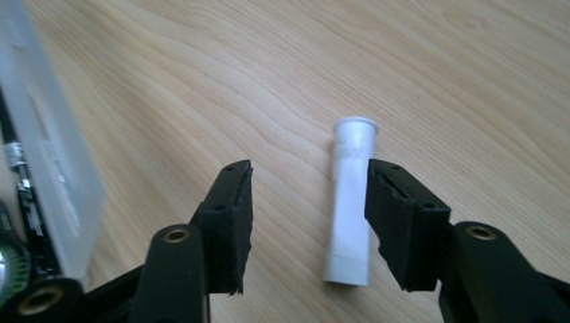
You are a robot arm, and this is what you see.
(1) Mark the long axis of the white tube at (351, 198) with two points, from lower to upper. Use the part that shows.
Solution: (344, 284) and (357, 118)
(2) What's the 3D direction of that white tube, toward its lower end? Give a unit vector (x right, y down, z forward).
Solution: [-0.16, 0.91, -0.38]
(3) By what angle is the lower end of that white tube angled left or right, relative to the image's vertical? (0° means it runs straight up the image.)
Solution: 4 deg left
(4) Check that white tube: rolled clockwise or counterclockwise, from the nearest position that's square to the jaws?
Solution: clockwise
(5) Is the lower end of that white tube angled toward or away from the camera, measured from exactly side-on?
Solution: toward the camera
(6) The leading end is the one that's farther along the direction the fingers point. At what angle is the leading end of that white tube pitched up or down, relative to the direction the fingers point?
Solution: 50 deg up
